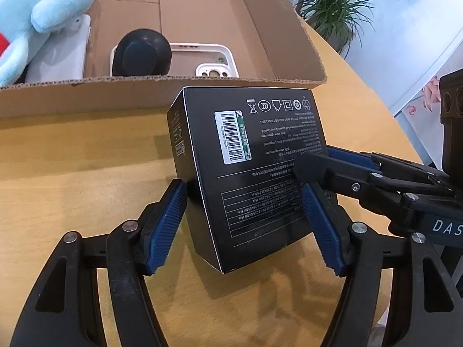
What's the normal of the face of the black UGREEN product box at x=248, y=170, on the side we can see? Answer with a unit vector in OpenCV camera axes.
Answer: (0.43, -0.06, -0.90)
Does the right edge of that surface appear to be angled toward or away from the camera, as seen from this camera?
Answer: away from the camera
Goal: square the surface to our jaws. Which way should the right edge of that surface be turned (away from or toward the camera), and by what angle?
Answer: turn it 27 degrees toward the camera
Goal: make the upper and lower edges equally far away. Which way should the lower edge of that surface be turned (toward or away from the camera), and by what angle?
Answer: turn it 5 degrees away from the camera
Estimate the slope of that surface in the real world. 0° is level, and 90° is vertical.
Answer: 22 degrees
